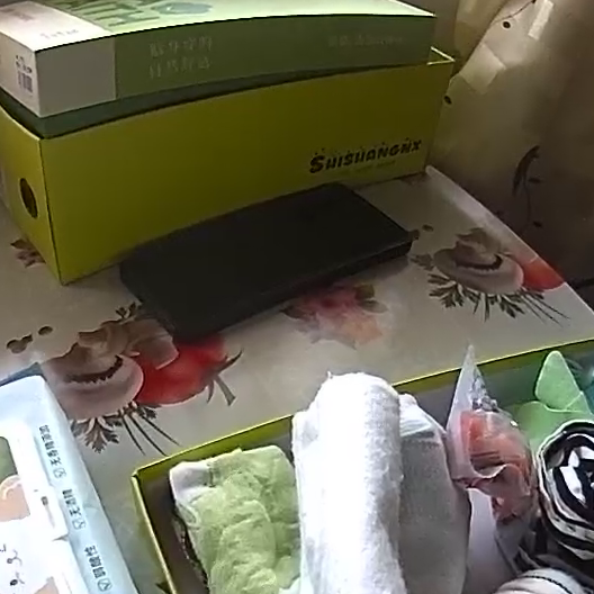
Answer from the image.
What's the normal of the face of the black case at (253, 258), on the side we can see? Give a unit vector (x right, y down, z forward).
x=0.09, y=-0.73, z=-0.68
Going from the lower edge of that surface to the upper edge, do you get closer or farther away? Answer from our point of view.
Farther away
